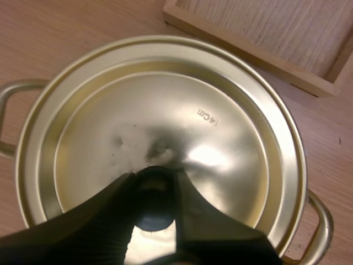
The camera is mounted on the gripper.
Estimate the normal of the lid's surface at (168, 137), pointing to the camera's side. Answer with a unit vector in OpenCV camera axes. x=-0.04, y=0.13, z=-0.99
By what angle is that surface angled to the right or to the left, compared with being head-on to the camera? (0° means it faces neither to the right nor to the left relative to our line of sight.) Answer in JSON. {"direction": "left", "degrees": 5}
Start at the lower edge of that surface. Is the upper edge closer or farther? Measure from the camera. closer
